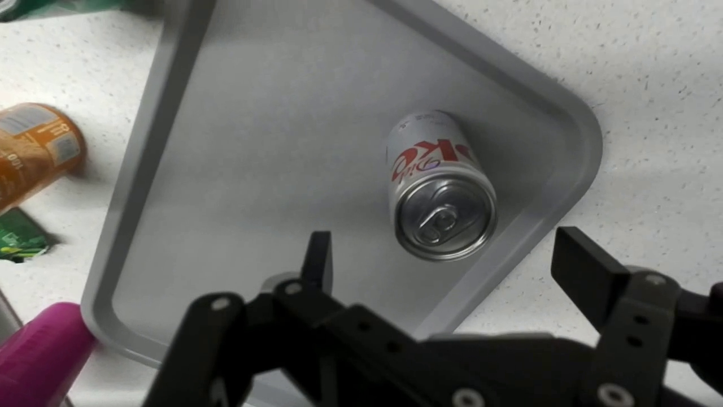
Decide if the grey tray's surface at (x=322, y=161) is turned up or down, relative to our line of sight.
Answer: Down
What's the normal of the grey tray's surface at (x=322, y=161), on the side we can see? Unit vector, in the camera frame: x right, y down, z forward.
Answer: x=-0.05, y=0.48, z=-0.87
